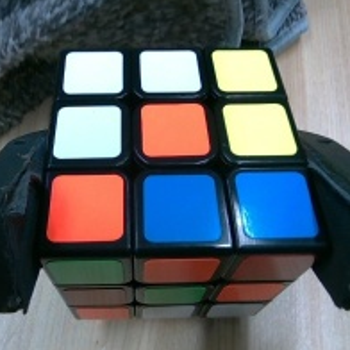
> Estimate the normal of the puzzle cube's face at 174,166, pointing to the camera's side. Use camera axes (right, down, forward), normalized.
[0.05, -0.41, -0.91]
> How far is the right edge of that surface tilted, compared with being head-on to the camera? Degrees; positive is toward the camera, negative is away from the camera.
-3
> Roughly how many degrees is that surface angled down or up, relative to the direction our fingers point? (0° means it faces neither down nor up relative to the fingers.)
43 degrees up
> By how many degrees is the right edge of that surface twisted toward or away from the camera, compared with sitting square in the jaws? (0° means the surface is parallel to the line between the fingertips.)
1 degree toward
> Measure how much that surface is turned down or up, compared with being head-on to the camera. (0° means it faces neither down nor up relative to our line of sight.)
25 degrees up
